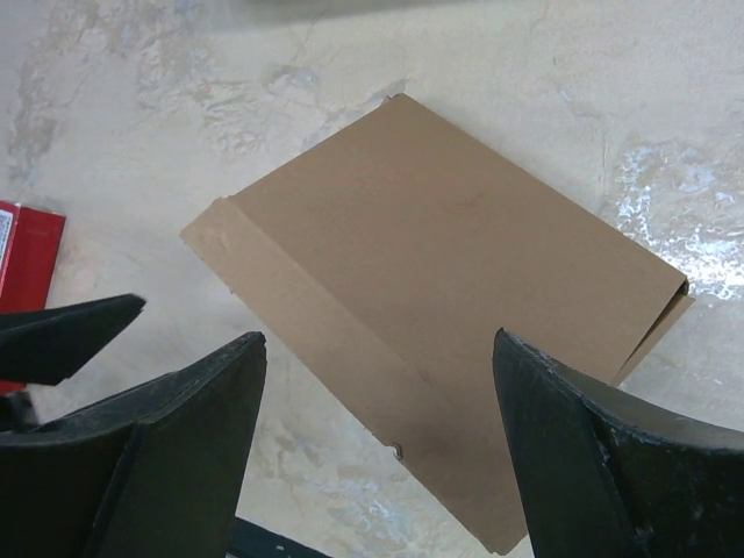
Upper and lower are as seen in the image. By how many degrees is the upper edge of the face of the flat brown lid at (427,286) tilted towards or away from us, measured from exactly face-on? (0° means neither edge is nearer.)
Away from us by 33°.

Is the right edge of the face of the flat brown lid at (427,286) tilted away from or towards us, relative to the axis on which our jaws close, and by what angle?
Away from us by 3°.

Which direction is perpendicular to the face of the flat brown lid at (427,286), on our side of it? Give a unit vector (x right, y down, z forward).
[0.04, -0.55, -0.83]

